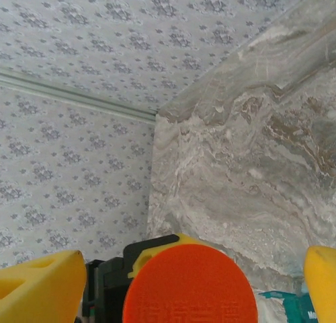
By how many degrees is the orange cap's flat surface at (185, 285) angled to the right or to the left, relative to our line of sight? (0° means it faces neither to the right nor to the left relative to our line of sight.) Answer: To the right by 4 deg.
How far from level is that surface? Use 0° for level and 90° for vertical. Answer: 65 deg.
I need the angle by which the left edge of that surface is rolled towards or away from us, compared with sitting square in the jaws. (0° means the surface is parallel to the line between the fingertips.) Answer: Towards us by 6 deg.
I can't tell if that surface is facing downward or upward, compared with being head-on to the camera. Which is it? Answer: Upward.
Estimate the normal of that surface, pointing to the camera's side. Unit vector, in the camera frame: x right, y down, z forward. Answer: x=0.01, y=-0.62, z=-0.79
